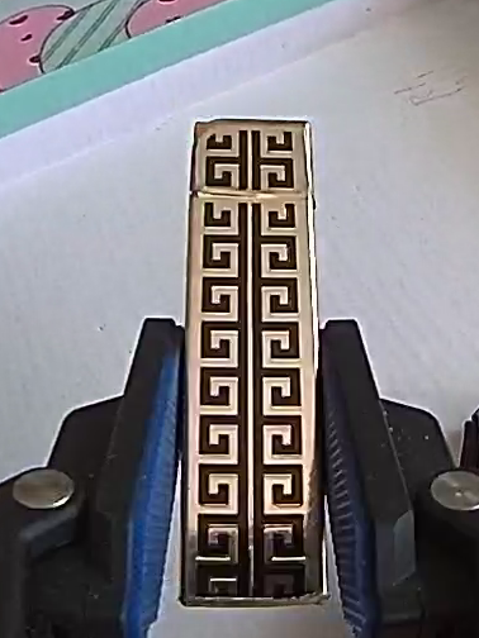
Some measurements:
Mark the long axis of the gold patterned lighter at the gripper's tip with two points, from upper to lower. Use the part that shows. (261, 118) and (247, 608)
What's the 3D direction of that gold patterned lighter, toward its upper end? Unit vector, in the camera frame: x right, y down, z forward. x=0.03, y=-0.93, z=0.37
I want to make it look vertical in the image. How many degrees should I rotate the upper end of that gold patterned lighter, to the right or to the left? Turn it to the left by 2°
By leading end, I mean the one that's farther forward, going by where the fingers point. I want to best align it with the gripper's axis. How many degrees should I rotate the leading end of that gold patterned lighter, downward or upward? Turn it downward by 40°
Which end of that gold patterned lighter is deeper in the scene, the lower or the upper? The upper end
